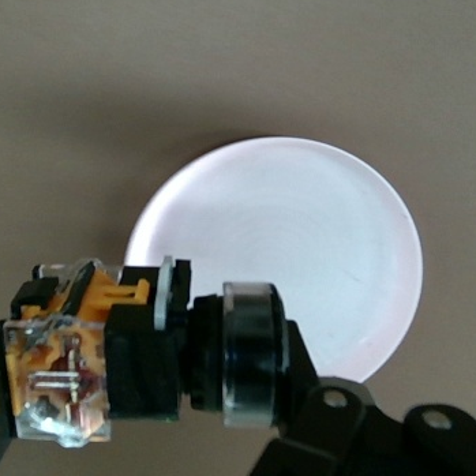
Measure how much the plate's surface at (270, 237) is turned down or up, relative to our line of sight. down by 22 degrees
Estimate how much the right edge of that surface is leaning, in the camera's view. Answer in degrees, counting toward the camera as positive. -9
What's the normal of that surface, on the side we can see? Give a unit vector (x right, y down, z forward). [0.09, 0.37, -0.92]
